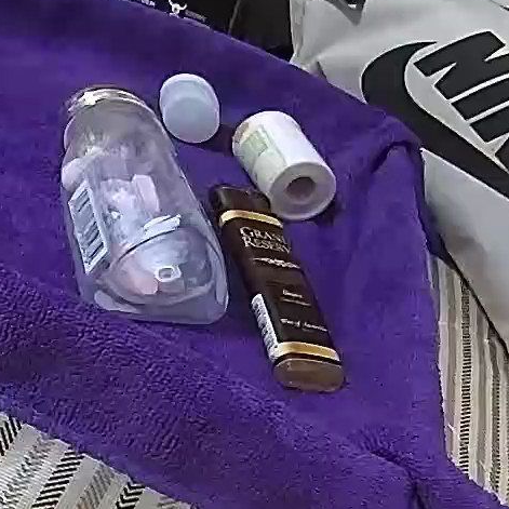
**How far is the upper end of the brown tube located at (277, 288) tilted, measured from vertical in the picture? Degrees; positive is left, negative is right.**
23

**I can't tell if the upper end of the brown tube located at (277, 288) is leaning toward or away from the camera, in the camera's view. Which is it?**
away

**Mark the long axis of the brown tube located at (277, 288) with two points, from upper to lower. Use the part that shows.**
(227, 184) and (318, 396)

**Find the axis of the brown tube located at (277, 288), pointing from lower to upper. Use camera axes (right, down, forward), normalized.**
(-0.29, -0.68, 0.67)

